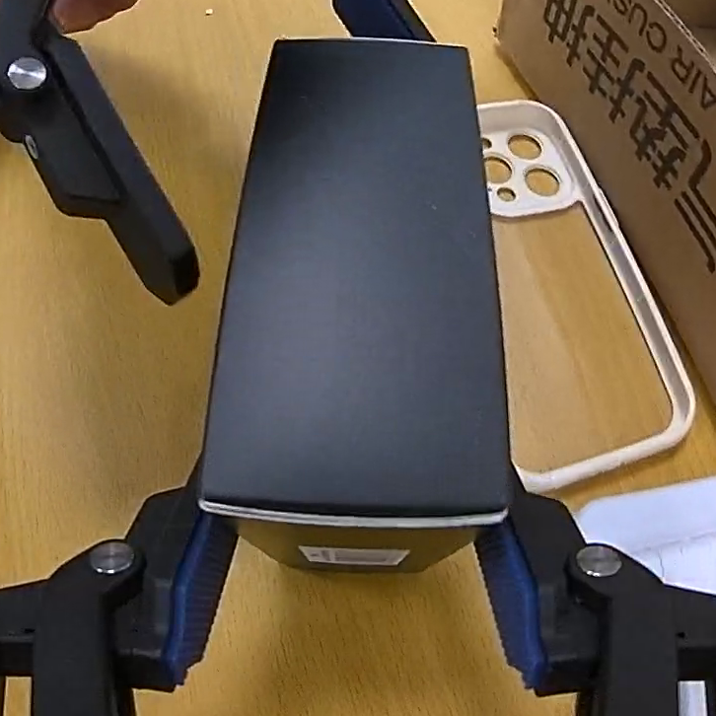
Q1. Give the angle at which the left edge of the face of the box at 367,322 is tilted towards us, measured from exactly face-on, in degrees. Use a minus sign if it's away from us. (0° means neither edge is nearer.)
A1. 3

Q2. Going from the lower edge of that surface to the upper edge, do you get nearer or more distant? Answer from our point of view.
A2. More distant

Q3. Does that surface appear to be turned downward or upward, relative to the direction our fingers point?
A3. Up

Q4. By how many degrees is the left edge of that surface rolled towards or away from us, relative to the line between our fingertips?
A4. 1° towards

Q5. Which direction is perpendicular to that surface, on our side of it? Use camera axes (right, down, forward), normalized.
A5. (0.03, -0.32, -0.95)

